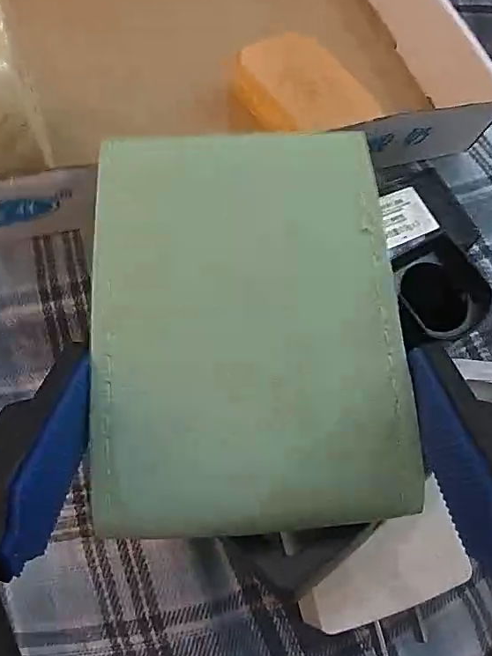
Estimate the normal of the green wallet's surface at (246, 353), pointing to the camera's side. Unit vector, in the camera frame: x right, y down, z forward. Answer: (0.04, -0.30, -0.95)
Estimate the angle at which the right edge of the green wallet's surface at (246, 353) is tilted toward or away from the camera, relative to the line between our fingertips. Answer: Away from the camera by 2°
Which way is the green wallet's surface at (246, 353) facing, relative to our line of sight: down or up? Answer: Up
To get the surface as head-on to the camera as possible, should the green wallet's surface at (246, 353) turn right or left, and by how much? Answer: Turn it left by 2°
